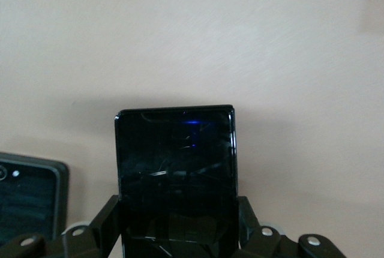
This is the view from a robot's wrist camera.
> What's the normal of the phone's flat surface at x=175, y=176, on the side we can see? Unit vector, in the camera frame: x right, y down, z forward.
x=-0.12, y=0.08, z=-0.99
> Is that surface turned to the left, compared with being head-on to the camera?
yes
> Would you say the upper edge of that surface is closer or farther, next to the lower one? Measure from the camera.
closer
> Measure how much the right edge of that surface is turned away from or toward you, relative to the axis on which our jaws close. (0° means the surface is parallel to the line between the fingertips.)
toward by 6 degrees
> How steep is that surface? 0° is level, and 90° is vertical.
8 degrees
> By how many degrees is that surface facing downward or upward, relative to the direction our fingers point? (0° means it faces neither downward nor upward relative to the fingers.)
up by 3 degrees
